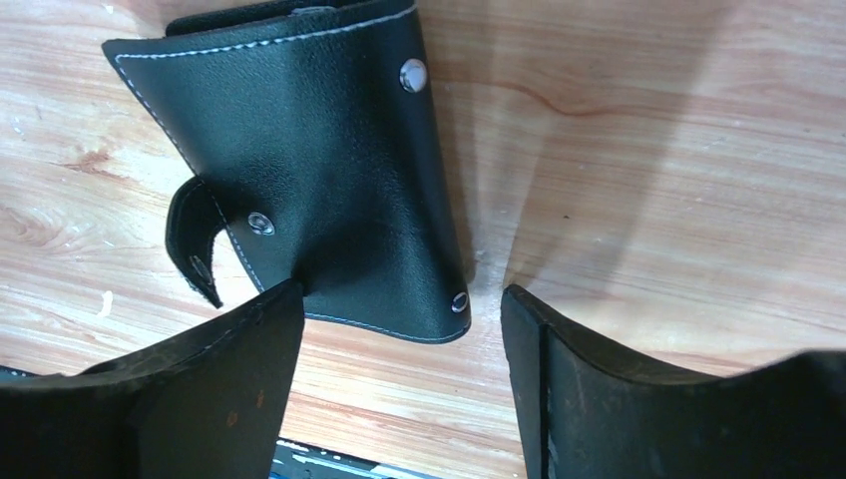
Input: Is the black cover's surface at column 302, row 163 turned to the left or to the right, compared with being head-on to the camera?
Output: To the left.
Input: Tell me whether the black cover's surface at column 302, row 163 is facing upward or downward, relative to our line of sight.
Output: Downward.
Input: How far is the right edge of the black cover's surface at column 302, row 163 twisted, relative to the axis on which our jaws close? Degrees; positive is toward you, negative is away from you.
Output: 14
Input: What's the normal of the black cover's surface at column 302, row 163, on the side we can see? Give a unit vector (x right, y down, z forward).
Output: [-0.24, 0.67, -0.70]
